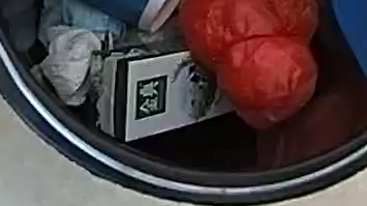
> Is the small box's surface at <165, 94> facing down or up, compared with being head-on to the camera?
Down.
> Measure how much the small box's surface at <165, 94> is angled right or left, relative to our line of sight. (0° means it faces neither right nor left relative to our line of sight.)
44 degrees right.
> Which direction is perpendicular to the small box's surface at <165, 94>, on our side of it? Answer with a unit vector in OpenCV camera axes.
x=0.70, y=0.22, z=-0.69
